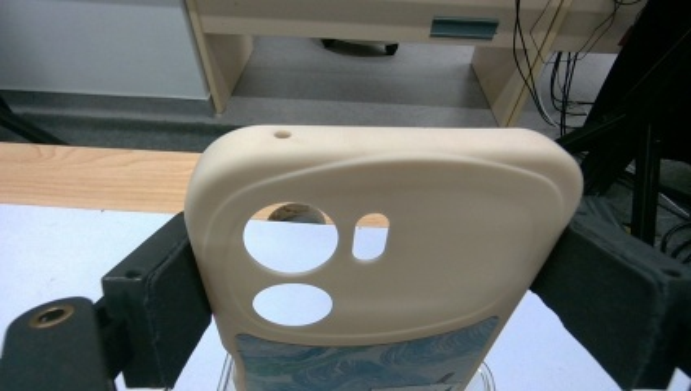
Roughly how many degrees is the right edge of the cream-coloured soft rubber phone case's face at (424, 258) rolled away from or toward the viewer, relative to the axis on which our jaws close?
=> Away by 5°
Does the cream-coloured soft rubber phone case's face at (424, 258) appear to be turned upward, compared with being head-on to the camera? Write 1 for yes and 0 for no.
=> 0
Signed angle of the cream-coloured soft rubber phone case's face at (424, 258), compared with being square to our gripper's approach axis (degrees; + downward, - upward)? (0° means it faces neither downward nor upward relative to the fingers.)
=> 13
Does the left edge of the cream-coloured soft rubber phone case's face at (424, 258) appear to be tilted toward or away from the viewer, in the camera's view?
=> Toward
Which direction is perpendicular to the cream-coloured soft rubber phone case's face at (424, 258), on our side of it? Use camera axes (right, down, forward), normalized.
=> [0.09, 0.51, -0.86]
